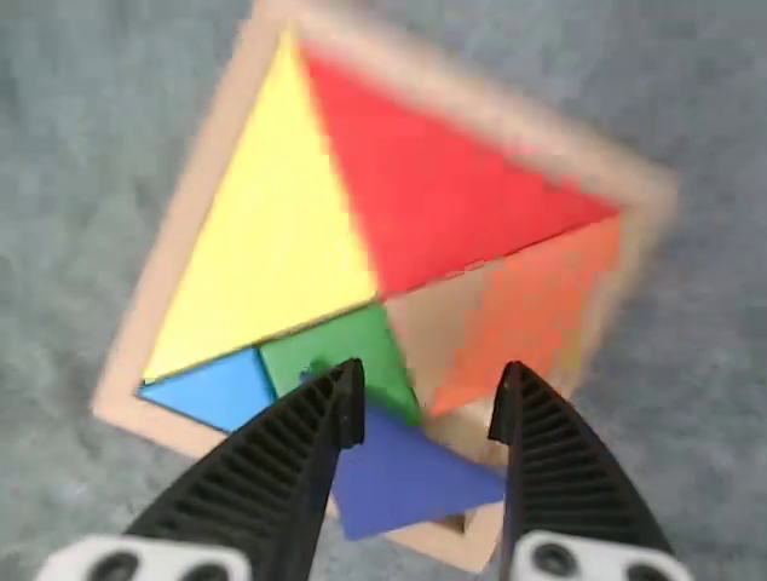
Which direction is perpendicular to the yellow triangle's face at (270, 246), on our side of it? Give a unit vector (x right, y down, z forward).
(-0.03, 0.11, -0.99)

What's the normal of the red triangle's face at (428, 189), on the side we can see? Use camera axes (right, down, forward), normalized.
(0.00, 0.11, -0.99)

